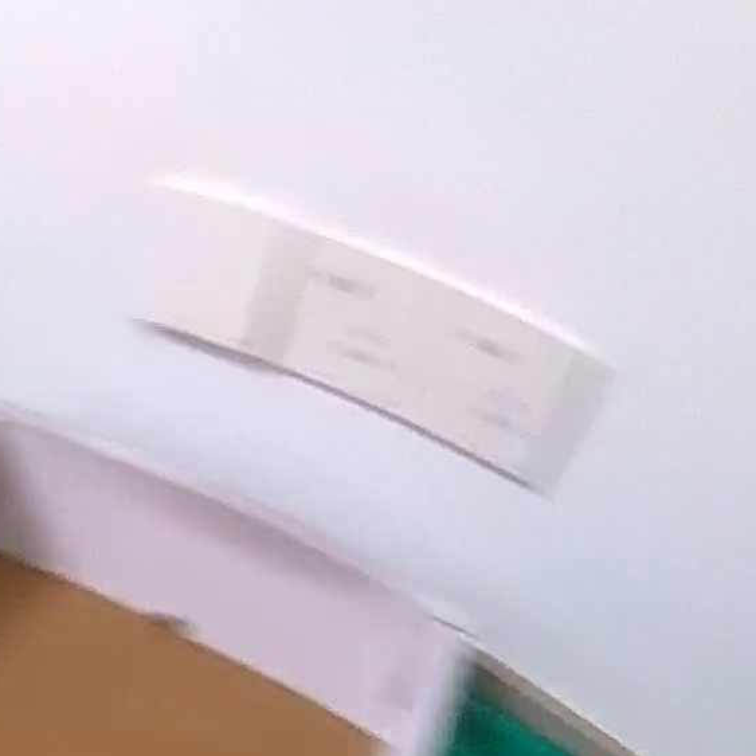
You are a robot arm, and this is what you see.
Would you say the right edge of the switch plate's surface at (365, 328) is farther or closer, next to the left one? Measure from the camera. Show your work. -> Normal (right, down, forward): [-0.23, 0.22, -0.95]
Result: Closer
